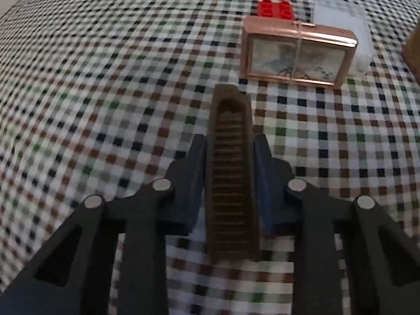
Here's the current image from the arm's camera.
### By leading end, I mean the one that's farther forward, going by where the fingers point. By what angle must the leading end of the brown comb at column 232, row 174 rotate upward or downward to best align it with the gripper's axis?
turn it down by 38°

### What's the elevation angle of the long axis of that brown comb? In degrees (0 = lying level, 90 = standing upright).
3°

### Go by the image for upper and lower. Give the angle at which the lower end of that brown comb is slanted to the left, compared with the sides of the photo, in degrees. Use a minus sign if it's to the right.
-1

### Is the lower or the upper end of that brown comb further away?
upper

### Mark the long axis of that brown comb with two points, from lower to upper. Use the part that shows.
column 233, row 262 and column 230, row 84

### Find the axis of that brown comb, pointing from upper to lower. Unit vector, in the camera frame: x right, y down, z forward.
(-0.02, 0.95, -0.30)

